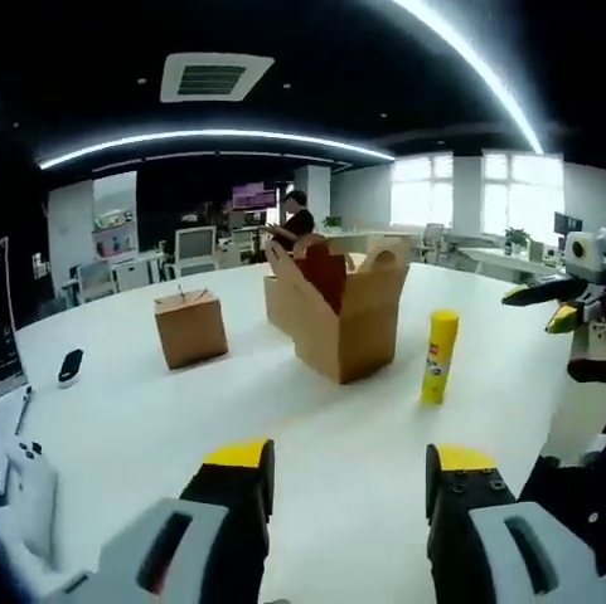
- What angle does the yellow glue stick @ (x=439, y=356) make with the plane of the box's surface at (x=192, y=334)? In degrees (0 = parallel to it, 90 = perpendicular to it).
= 1 degree.
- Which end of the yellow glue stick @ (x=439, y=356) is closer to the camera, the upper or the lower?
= The upper end.
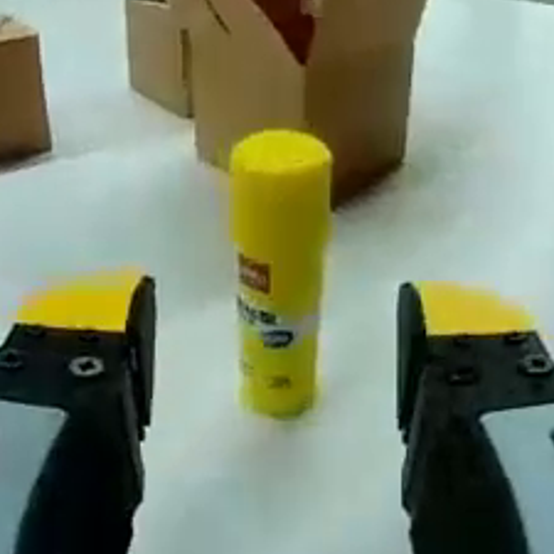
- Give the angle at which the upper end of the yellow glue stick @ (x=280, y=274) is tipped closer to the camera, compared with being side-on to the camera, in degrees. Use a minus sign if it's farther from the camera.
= 40
